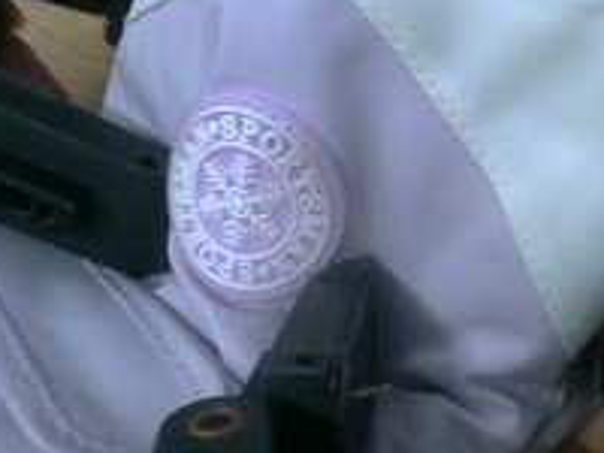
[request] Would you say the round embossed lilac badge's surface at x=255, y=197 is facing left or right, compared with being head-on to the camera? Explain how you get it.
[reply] Normal (right, down, forward): (-0.23, 0.25, -0.94)
Result: Left
